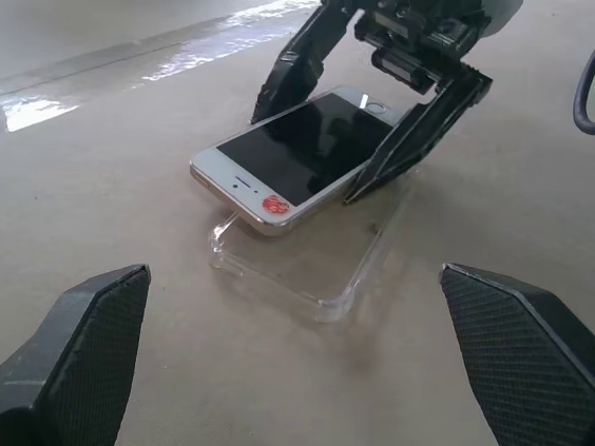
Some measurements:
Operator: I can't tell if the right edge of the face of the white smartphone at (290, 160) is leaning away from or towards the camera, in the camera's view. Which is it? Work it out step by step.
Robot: Normal (right, down, forward): [0.15, -0.68, -0.71]
Result: Away from the camera
